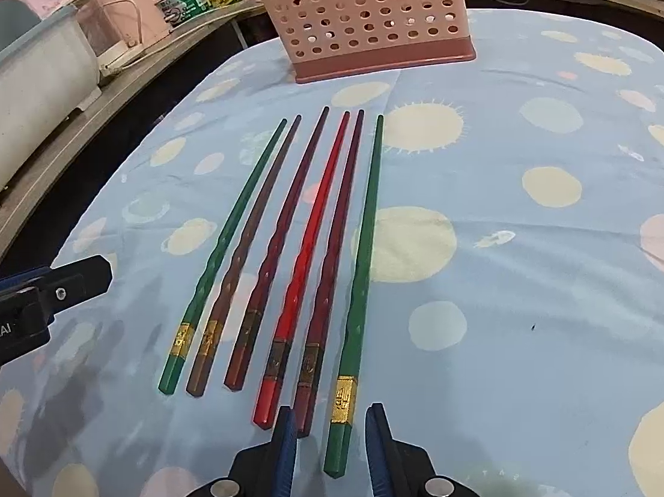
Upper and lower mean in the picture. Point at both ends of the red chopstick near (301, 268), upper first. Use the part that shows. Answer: (348, 111) and (260, 428)
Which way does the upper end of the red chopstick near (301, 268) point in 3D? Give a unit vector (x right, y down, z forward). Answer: x=0.17, y=-0.76, z=0.63
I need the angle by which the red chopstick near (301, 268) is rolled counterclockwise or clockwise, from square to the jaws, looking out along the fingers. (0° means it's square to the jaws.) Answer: CW by 13 degrees
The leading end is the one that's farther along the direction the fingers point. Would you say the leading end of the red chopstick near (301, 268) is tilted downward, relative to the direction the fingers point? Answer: no
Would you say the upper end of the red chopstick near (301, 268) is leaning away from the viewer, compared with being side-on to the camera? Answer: yes
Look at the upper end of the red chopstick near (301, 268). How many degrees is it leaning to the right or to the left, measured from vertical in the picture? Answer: right by 15 degrees
